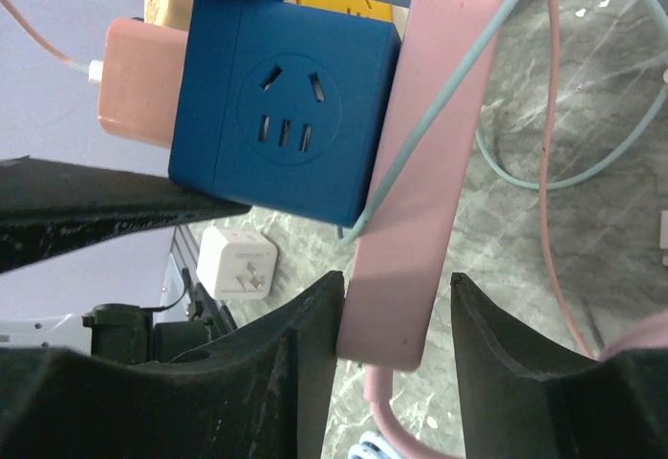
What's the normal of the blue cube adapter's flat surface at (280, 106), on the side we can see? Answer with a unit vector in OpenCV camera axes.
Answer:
[-0.25, 0.12, -0.96]
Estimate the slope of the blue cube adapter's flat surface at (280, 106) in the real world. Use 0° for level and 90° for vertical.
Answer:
45°
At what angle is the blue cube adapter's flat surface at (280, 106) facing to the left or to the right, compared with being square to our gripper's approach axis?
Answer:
to the left by 5°
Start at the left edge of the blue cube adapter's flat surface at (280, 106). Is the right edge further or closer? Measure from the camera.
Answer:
closer
